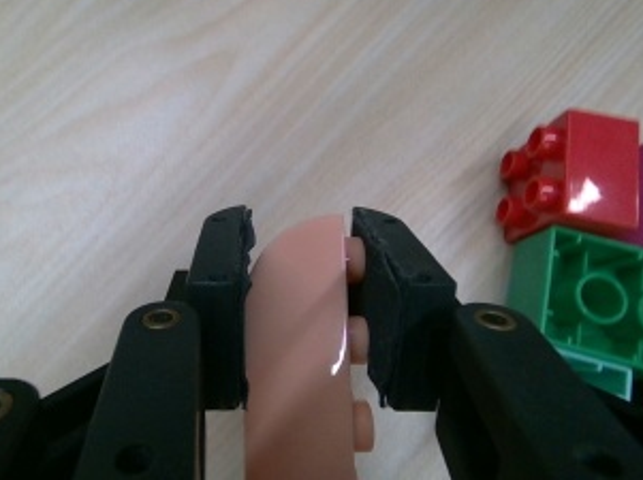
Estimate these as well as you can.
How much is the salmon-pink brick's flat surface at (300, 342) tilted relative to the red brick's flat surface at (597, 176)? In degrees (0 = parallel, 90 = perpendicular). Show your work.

Normal (right, down, forward): (-0.03, -0.44, -0.90)
Other normal: (0.11, -0.22, -0.97)
Result: 16 degrees

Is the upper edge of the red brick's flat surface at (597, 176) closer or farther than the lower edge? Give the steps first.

Normal (right, down, forward): (0.11, -0.22, -0.97)
Result: farther

